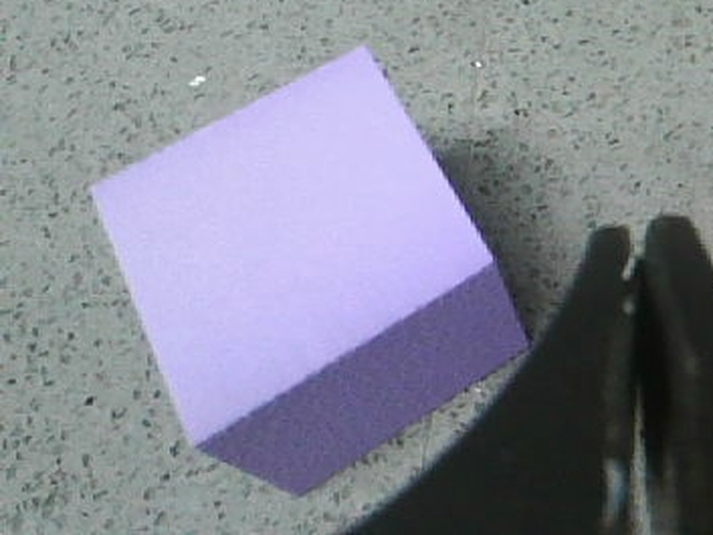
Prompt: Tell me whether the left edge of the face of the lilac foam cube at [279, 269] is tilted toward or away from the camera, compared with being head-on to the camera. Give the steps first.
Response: Normal (right, down, forward): x=-0.24, y=-0.33, z=-0.91
Result: away

